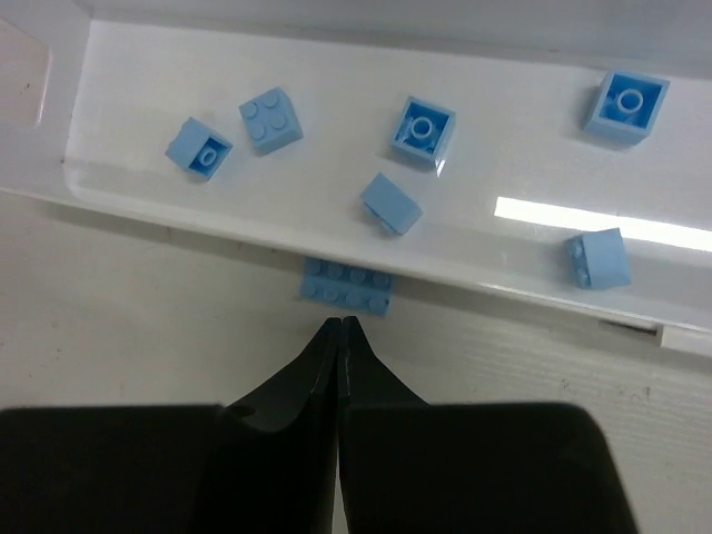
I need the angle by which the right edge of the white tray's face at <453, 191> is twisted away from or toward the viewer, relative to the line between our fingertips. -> Toward the viewer by 12 deg.
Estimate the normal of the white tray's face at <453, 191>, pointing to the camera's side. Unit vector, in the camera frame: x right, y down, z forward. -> (-0.22, -0.02, -0.98)
